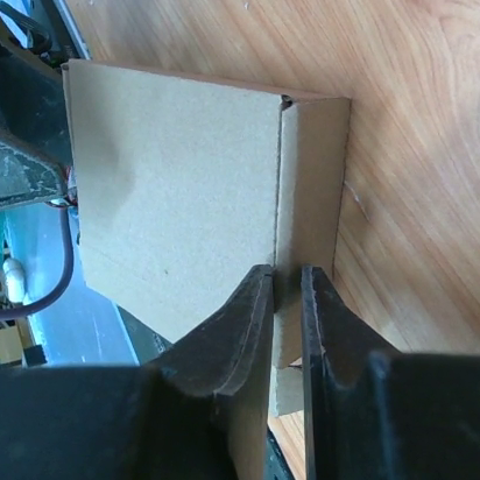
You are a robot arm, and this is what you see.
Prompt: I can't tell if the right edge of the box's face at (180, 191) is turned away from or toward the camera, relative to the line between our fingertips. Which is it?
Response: Toward

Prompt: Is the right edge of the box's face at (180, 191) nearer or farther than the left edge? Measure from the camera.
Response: Nearer

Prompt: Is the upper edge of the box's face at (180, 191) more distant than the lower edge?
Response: No

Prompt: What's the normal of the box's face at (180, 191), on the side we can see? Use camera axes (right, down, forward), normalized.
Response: x=-0.74, y=0.25, z=-0.63

